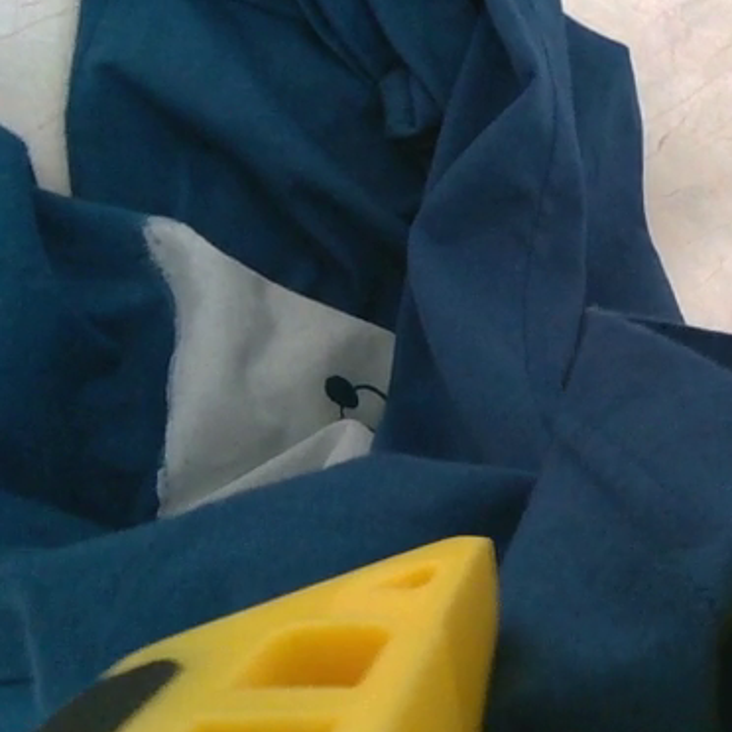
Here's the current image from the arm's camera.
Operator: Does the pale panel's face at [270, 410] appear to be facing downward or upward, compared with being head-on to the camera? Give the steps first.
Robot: Normal (right, down, forward): [0.53, -0.21, -0.82]
Result: up
